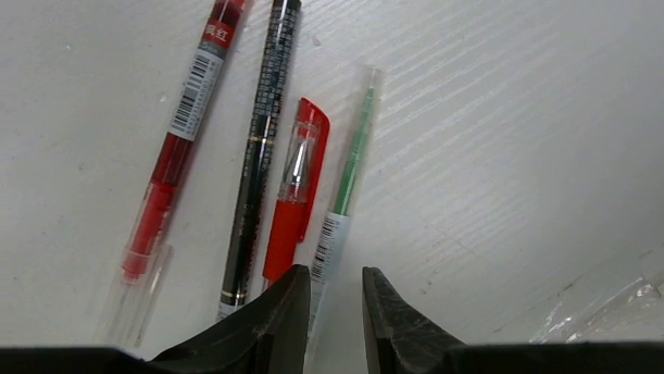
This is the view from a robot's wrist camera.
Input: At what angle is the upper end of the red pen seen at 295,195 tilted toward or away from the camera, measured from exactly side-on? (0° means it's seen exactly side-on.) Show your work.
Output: Ends: upper 319,102; lower 272,287
Axis, lower to upper (right, down, forward): x=0.26, y=-0.96, z=-0.05
Result: toward the camera by 6°
